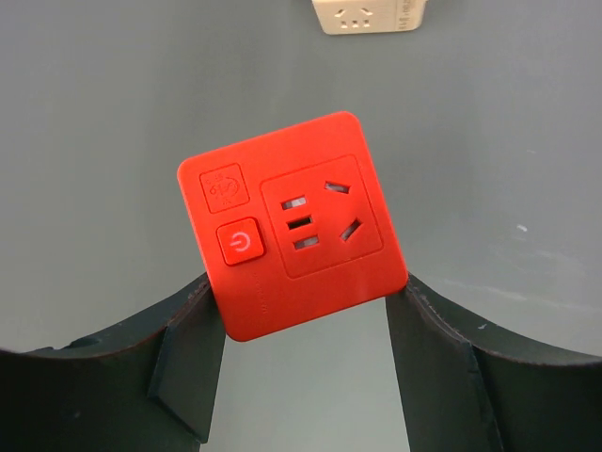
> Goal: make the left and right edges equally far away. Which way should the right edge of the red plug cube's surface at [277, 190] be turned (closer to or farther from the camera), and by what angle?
turn it 1° closer to the camera
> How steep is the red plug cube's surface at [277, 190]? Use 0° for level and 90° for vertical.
20°
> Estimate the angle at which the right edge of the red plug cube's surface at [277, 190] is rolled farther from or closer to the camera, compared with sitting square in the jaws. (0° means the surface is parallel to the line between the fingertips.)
6° farther from the camera
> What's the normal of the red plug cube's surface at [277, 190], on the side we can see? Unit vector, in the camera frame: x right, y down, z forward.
[0.07, -0.05, -1.00]
